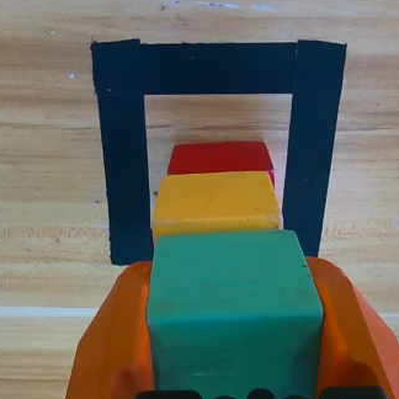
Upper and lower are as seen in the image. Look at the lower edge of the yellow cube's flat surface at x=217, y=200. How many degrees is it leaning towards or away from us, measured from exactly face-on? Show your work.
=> Normal (right, down, forward): x=-0.01, y=-0.87, z=-0.49
Result: 61 deg towards.
